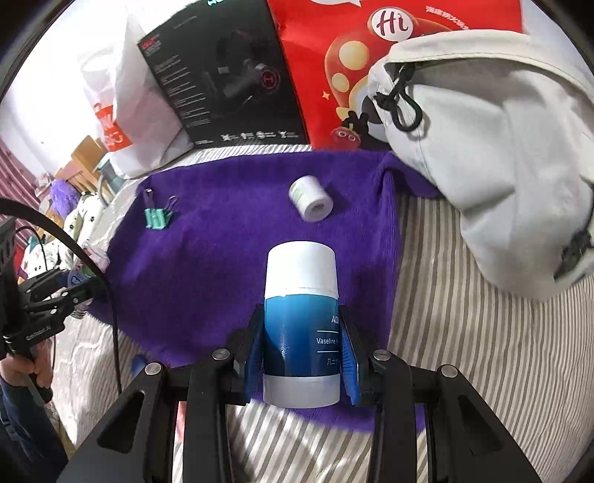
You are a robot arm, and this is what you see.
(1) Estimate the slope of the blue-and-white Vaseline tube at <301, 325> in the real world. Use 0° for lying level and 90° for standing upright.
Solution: 7°.
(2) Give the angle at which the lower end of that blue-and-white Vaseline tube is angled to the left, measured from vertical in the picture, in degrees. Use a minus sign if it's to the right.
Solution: -2
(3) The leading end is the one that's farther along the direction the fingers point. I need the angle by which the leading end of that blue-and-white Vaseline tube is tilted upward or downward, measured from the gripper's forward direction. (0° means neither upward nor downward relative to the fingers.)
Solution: Upward by 54°.
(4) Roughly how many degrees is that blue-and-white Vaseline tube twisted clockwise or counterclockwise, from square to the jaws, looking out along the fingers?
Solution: Counterclockwise by 2°.
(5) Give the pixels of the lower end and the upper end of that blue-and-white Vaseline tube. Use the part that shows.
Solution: <303, 408> and <299, 241>
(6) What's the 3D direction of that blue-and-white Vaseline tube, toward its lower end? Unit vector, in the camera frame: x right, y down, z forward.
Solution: (0.02, 0.91, -0.41)
